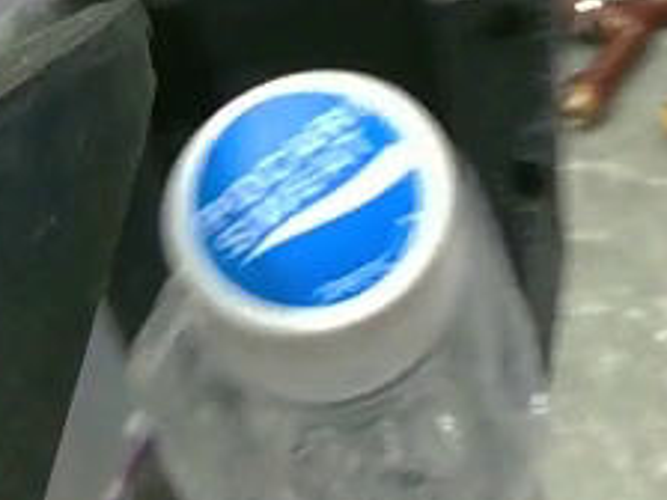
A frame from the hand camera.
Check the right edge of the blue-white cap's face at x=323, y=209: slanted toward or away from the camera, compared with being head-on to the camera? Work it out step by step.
Normal (right, down, forward): x=-0.17, y=-0.28, z=-0.95
Result: Toward
